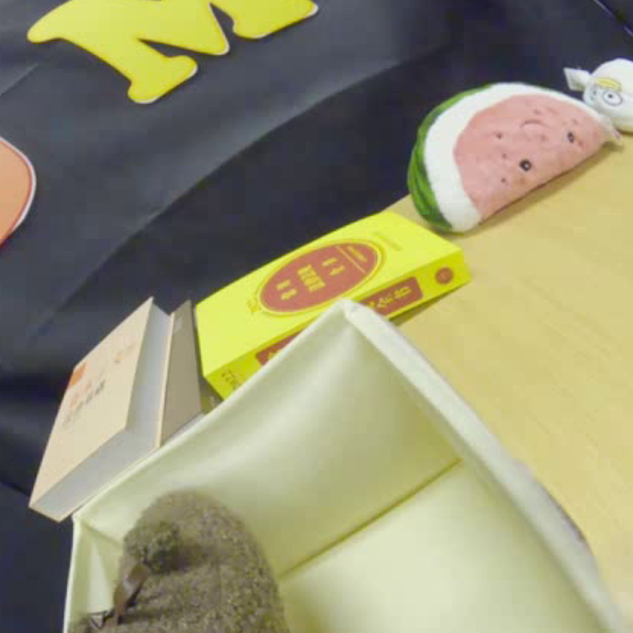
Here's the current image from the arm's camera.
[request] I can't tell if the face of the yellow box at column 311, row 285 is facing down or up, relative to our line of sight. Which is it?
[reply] up
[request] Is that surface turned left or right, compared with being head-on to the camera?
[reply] left
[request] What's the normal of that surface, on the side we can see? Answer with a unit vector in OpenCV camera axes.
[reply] [-0.42, -0.72, -0.55]
